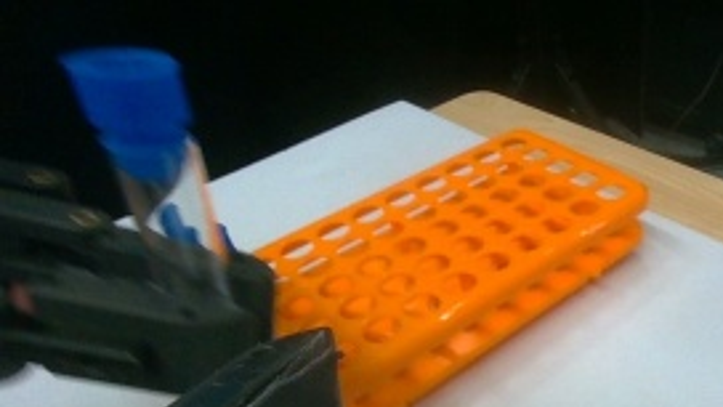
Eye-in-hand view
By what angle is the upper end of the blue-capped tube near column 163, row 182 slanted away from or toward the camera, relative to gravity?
toward by 1°
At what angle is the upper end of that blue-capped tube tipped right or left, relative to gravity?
right by 11°
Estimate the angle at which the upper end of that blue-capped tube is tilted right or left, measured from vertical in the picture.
left by 19°
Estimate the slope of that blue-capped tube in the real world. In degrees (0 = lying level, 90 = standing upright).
79°
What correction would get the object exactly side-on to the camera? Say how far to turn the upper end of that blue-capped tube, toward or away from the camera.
turn it away from the camera by 25°
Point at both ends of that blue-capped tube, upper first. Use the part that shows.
column 116, row 48 and column 204, row 299
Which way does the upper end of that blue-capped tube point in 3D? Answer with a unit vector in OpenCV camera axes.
(-0.08, -0.88, -0.47)
